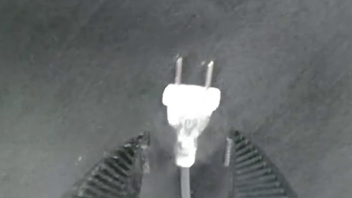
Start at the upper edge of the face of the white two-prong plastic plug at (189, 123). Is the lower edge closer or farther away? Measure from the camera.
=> farther away
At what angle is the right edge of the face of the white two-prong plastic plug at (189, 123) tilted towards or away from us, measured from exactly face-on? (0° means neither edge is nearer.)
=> away by 6°
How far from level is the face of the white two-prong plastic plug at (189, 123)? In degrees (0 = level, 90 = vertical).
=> 3°
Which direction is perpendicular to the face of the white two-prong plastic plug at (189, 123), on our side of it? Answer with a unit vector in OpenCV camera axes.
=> x=0.05, y=0.41, z=-0.91
